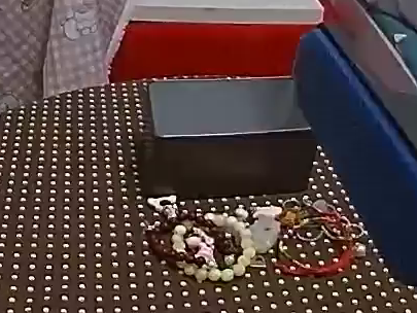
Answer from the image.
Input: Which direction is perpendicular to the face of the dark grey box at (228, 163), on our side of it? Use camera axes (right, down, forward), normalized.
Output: [0.16, 0.58, -0.80]
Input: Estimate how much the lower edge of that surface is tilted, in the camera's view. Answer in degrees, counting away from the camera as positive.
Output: 37
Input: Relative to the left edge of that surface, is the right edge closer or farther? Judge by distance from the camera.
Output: farther
